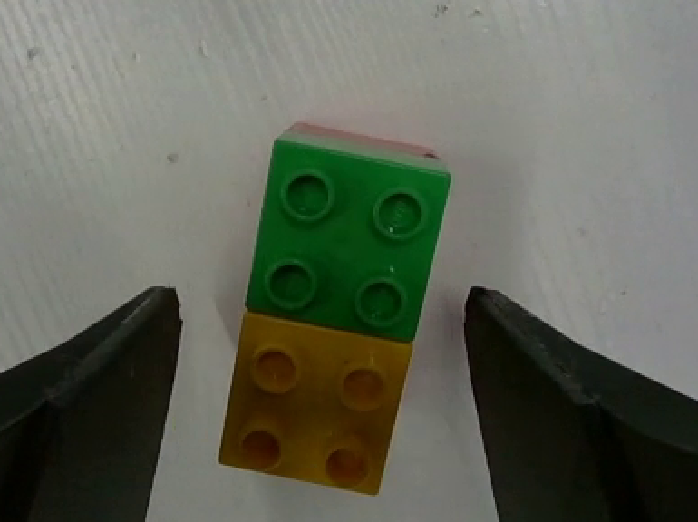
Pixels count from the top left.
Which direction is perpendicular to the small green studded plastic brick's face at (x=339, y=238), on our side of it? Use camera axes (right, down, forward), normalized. x=0.03, y=0.19, z=-0.98
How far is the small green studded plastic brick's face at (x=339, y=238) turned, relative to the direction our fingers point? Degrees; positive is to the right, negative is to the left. 0
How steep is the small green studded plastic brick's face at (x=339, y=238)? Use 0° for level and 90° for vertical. 5°
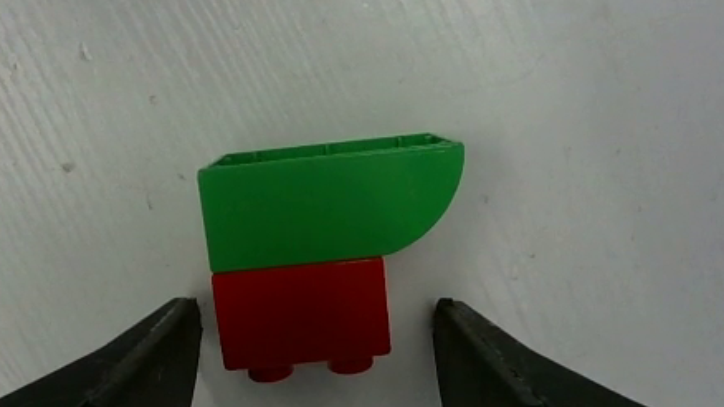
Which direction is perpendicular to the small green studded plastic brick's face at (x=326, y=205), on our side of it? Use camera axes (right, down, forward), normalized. x=0.08, y=0.24, z=-0.97
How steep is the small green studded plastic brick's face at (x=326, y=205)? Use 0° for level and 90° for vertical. 4°
